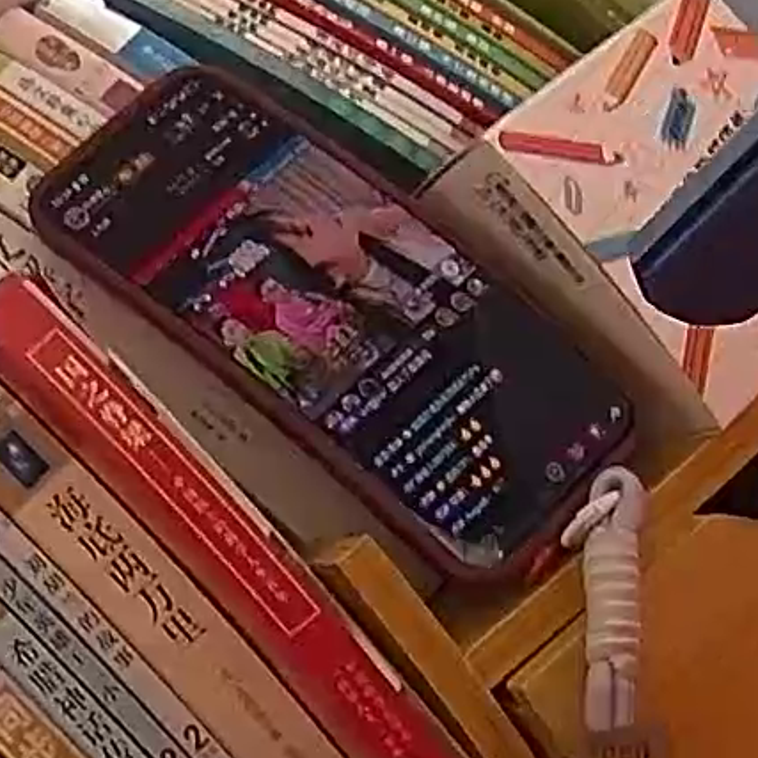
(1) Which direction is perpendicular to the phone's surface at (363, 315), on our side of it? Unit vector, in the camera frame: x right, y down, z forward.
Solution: x=0.08, y=-0.42, z=-0.90
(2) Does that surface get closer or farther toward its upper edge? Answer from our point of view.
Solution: farther
